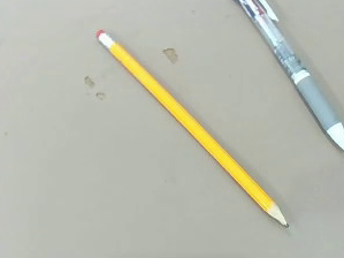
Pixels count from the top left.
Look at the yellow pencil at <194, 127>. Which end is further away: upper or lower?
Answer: the upper end
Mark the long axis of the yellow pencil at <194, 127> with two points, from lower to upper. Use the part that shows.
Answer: <288, 226> and <98, 31>
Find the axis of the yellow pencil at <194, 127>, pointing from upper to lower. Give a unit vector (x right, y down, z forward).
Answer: (0.65, 0.68, -0.36)
